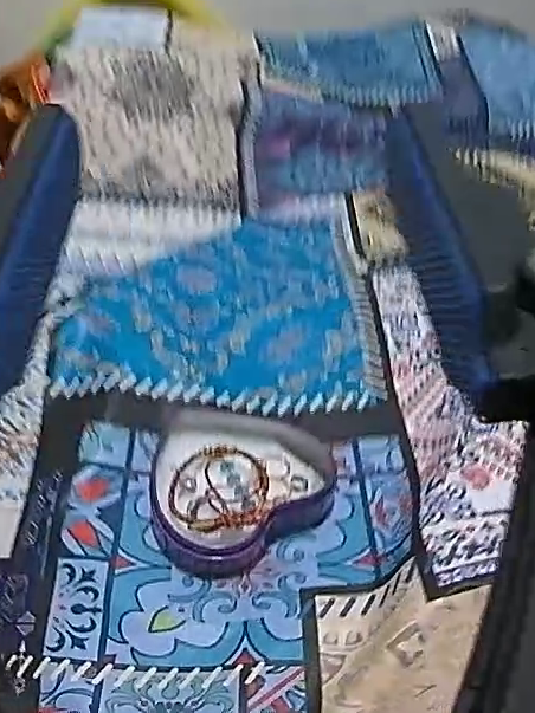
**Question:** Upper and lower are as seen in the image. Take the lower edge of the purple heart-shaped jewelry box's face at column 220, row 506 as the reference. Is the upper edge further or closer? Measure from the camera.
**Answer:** further

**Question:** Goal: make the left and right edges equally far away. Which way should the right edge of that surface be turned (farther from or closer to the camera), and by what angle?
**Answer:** turn it closer to the camera by 2°

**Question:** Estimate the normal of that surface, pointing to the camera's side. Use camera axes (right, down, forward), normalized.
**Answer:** x=0.05, y=-0.76, z=-0.65

